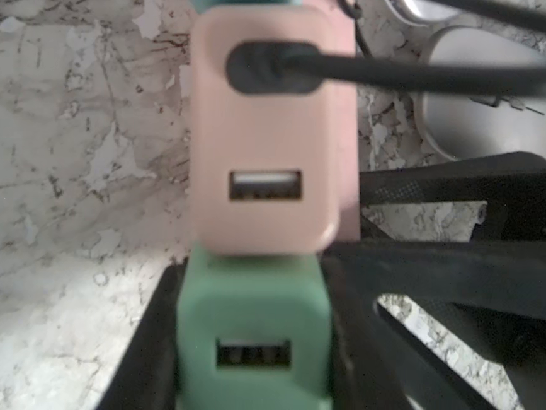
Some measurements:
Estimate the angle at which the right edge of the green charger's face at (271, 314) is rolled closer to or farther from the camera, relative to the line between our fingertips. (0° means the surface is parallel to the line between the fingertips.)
0 degrees
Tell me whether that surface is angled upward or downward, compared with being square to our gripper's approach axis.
upward
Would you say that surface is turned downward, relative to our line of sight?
yes
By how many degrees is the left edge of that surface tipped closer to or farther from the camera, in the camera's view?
closer to the camera by 4 degrees
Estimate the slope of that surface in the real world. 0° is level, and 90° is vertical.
28 degrees
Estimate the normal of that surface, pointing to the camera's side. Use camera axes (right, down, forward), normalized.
[0.06, 0.34, -0.94]
